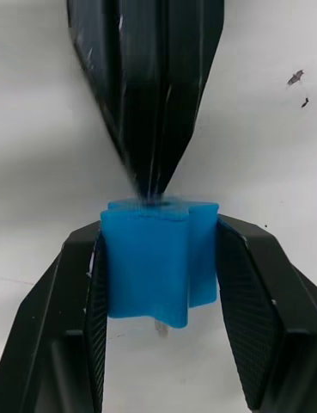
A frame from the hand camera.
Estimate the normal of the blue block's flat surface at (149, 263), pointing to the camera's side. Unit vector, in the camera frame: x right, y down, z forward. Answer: (-0.15, 0.12, -0.98)
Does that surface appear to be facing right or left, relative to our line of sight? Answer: left
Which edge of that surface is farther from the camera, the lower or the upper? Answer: the lower edge
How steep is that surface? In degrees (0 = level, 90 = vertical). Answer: 25 deg
